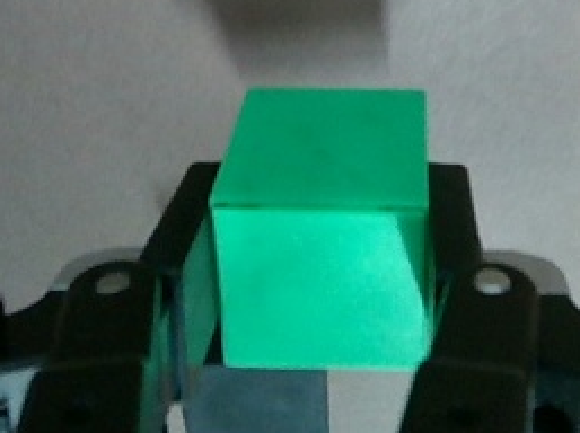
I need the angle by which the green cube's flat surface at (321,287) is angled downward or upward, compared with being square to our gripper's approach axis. 11° downward
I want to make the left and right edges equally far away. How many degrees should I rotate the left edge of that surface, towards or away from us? turn it 8° towards us
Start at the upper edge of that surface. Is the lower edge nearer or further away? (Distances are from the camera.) further away
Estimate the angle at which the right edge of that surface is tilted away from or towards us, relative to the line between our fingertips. 3° towards us
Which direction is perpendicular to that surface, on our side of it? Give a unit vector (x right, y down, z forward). (-0.14, 0.56, -0.82)
